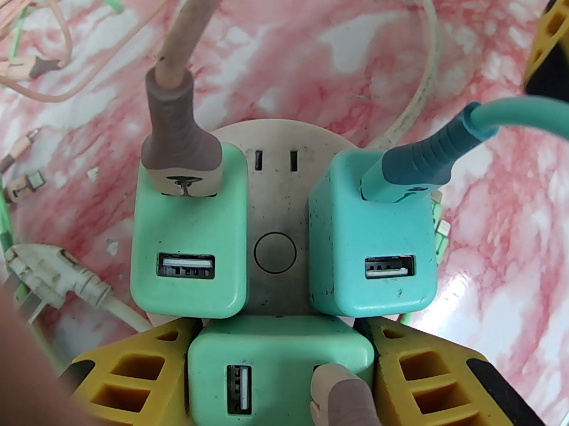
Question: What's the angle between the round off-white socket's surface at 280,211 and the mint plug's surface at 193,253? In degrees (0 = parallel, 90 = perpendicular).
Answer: 4°

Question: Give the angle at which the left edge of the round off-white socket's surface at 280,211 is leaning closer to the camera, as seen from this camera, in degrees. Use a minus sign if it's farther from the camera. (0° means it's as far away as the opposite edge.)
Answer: 1

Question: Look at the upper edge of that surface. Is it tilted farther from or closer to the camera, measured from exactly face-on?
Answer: farther from the camera

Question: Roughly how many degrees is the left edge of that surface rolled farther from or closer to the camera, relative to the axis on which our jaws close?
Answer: 2° farther from the camera

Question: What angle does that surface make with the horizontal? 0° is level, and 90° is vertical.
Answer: 4°

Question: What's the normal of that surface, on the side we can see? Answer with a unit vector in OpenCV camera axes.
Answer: x=0.02, y=-0.22, z=-0.97

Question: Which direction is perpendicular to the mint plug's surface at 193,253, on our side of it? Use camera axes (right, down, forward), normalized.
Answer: x=0.09, y=-0.22, z=-0.97

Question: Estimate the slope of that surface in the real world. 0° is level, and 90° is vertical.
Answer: 0°

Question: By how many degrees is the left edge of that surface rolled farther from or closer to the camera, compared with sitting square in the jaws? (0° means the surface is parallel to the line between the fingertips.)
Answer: 1° closer to the camera

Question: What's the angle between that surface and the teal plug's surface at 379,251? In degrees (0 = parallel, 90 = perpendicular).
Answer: 2°

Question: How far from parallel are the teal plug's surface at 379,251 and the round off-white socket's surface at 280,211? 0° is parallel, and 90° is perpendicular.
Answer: 3°

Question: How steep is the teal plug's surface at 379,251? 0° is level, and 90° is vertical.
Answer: 3°

